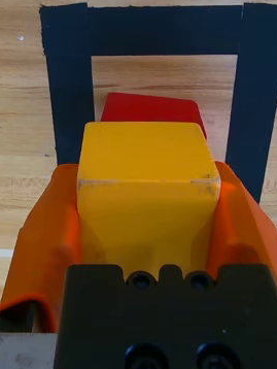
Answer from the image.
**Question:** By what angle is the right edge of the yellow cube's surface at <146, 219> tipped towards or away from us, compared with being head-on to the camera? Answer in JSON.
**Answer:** {"direction": "away", "degrees": 5}

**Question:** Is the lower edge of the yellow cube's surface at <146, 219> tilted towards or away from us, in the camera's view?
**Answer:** away

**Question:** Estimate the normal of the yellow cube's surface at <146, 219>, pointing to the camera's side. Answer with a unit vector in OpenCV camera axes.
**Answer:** x=0.05, y=0.53, z=-0.85

